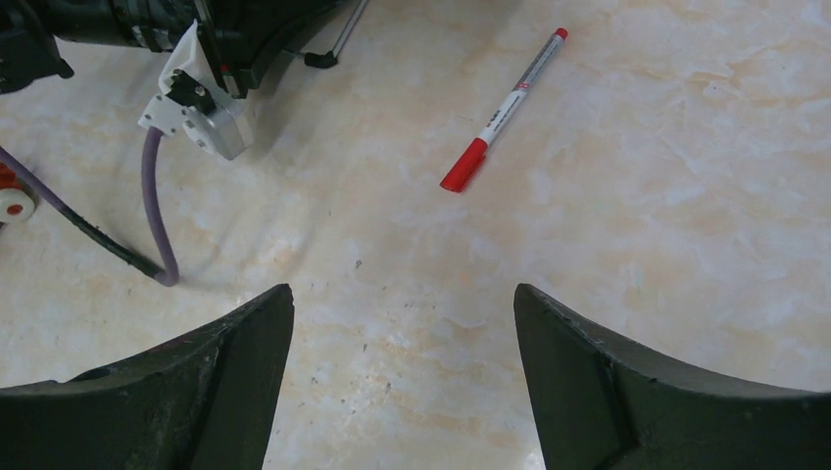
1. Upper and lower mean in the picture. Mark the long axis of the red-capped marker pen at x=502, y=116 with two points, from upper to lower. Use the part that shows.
x=564, y=28 and x=448, y=192
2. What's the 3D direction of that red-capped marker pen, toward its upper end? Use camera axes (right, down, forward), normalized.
[0.57, -0.81, 0.08]
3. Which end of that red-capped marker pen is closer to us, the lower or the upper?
The lower end
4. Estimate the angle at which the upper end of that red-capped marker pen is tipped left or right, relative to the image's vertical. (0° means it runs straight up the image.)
35° right
